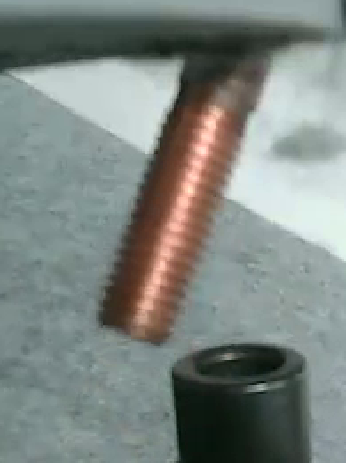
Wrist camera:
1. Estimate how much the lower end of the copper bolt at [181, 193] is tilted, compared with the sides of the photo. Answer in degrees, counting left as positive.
21
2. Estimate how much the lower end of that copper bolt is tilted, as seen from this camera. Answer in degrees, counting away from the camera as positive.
-12
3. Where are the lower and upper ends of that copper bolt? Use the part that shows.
[127, 335] and [236, 44]
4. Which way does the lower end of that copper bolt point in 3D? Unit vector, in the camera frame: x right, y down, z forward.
x=-0.35, y=0.92, z=-0.16
